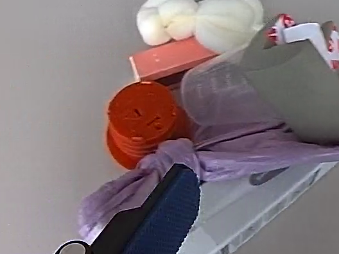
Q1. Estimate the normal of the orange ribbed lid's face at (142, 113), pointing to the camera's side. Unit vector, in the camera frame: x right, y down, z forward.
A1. x=-0.10, y=-0.56, z=-0.83

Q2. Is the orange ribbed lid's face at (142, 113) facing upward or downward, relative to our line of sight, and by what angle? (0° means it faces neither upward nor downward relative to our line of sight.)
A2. Up by 36 degrees

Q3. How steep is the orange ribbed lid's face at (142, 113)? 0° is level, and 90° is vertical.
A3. 1 degree

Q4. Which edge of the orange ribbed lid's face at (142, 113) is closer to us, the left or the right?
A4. Right

